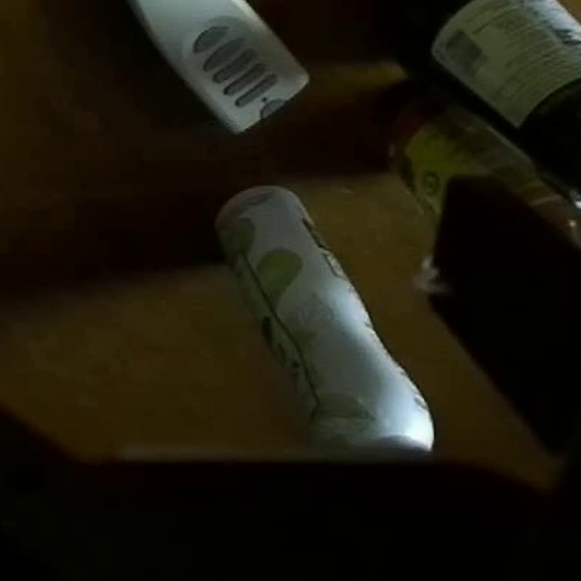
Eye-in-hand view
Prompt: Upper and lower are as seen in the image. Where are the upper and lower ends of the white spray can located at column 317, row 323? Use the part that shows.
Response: column 249, row 188 and column 392, row 470

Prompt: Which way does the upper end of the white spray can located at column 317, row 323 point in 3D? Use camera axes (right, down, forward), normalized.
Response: (-0.30, -0.66, 0.69)

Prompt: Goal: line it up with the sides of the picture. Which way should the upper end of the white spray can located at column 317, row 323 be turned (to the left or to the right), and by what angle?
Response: turn it right by 27°

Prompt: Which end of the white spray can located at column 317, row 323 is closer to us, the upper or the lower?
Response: lower

